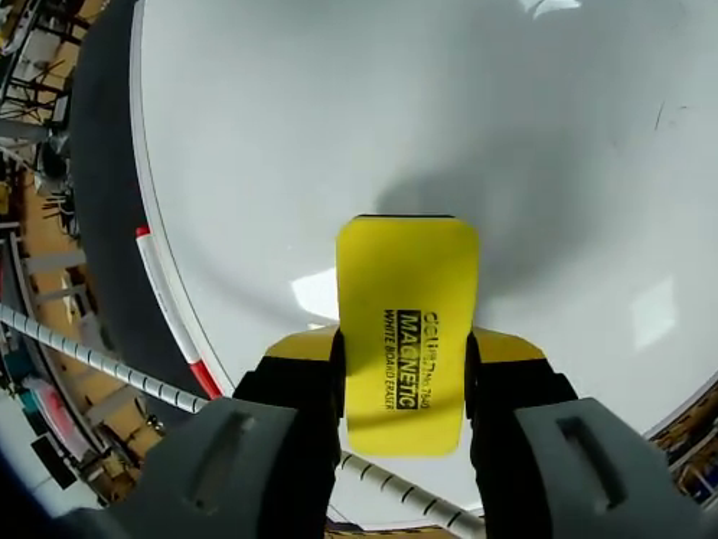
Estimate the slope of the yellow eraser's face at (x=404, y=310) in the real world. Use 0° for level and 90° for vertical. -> 6 degrees
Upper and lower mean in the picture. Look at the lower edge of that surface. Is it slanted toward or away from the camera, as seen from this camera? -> away from the camera
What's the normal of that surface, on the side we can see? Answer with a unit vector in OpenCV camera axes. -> [-0.18, 0.14, -0.97]
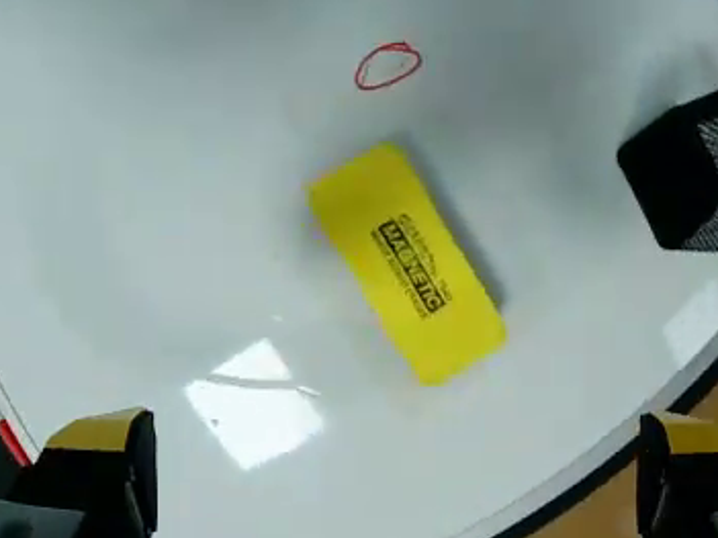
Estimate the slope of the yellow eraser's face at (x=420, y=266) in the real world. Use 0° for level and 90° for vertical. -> 1 degree
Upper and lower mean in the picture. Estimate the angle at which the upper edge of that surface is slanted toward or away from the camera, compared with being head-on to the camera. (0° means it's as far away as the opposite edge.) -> 3 degrees toward the camera
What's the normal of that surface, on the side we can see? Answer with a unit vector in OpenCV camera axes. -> [-0.02, 0.06, -1.00]
